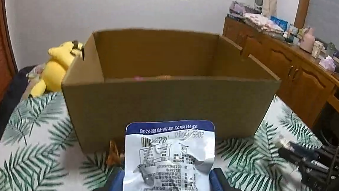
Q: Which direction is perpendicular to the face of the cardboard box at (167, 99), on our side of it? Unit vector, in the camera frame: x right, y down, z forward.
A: x=0.22, y=0.58, z=-0.78
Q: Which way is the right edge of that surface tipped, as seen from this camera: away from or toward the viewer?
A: Away from the viewer
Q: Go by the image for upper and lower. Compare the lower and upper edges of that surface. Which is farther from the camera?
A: The lower edge
